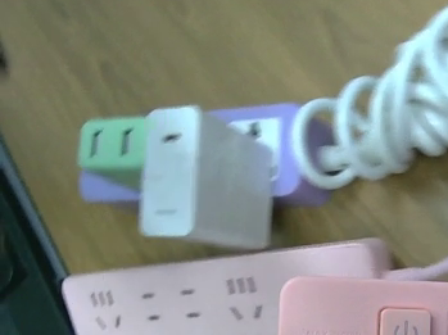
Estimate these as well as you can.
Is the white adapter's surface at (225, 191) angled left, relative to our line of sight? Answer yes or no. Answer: no
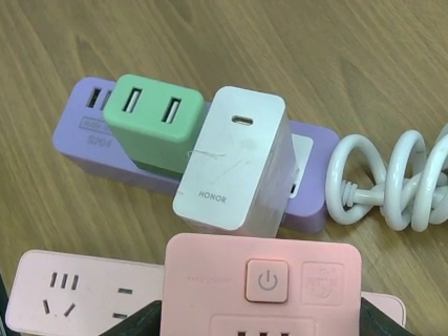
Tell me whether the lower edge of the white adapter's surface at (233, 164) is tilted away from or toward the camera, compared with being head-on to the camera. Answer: toward the camera
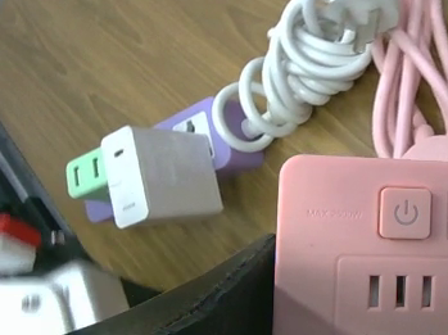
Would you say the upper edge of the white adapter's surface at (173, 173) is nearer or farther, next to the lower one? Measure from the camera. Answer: farther
